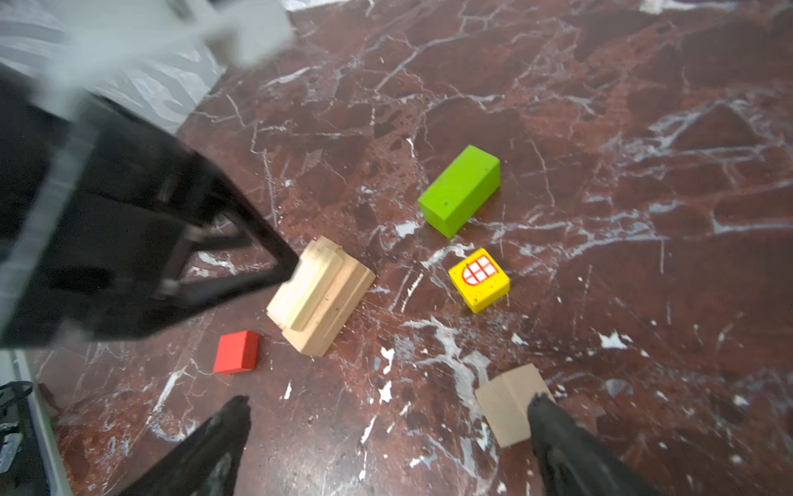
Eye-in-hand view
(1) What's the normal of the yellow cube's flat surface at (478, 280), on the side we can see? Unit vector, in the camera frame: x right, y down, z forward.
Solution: x=-0.32, y=-0.44, z=-0.84
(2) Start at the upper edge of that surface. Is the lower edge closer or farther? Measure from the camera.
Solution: Closer.
